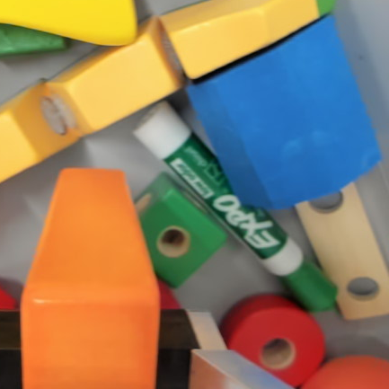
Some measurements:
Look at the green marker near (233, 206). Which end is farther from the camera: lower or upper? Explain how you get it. Ends: upper (148, 113); lower (328, 310)
Axis, lower to upper (right, down, forward): [-0.64, -0.70, -0.33]
Result: Lower
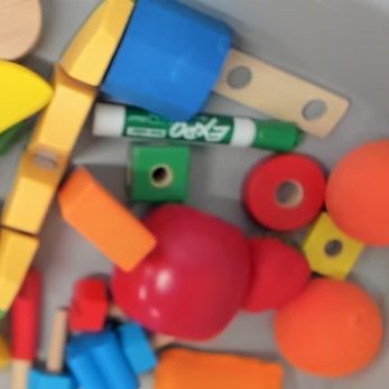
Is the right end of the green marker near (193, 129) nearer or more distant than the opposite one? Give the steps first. Ends: right (300, 138); left (93, 121)
Axis, left to right (right, down, forward): [0.96, 0.10, 0.26]
Result: More distant
